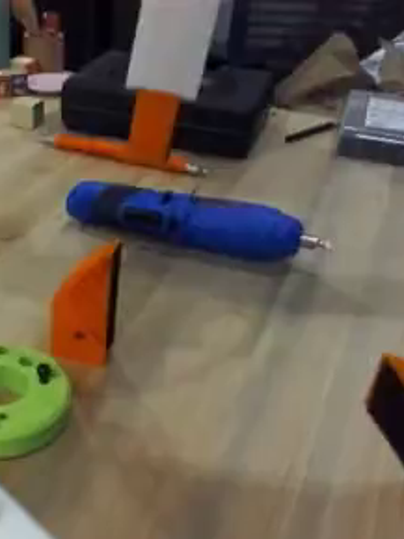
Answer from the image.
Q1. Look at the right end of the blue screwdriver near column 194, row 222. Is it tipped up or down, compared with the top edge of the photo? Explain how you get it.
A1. Ends: right column 330, row 249; left column 67, row 197
Result: Down.

